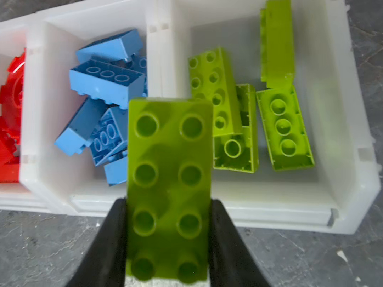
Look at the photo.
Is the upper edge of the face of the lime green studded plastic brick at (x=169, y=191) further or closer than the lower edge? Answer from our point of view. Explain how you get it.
Normal (right, down, forward): x=0.07, y=0.22, z=-0.97
Result: Closer
